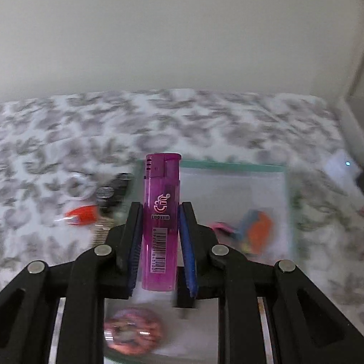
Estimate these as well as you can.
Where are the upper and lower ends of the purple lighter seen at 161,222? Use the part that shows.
161,153 and 160,290
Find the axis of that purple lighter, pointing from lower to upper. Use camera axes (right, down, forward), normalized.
x=-0.01, y=-0.99, z=0.13
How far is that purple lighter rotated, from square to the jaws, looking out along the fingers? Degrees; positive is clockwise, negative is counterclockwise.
0
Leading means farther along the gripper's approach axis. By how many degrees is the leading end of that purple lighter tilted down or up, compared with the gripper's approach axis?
Up by 59°
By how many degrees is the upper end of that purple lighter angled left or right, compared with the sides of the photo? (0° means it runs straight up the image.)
0°
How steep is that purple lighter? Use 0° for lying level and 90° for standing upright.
22°
